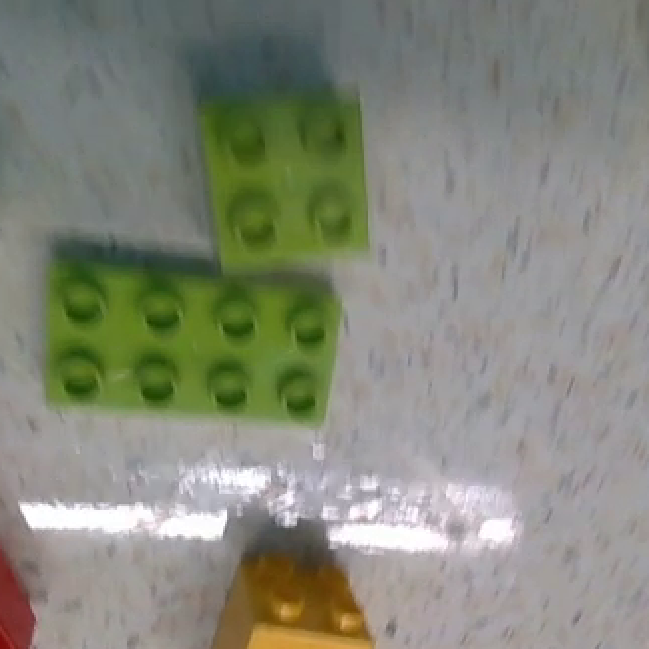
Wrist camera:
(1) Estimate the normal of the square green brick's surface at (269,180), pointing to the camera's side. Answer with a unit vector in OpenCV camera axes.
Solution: x=0.18, y=0.19, z=-0.96
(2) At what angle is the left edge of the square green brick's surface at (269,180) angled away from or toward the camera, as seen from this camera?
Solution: 7 deg toward
